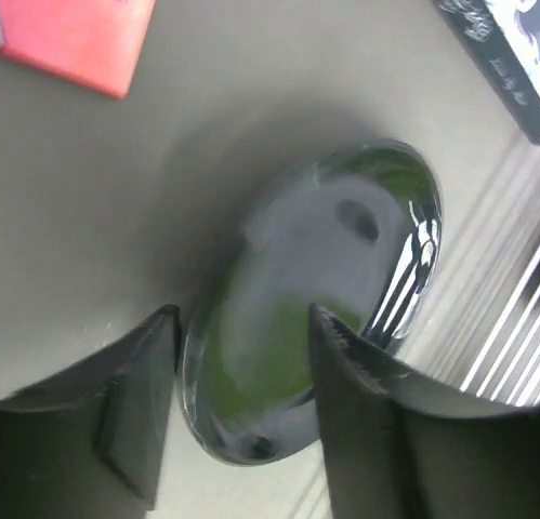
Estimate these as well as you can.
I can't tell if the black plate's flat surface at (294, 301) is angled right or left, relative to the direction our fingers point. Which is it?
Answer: Right
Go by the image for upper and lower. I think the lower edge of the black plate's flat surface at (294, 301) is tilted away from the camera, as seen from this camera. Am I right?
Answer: Yes
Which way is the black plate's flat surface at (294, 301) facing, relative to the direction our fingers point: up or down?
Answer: Up
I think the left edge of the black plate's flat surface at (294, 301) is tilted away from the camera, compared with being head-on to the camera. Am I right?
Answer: No
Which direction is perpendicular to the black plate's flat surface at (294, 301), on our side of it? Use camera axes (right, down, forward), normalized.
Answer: [0.53, 0.26, -0.81]
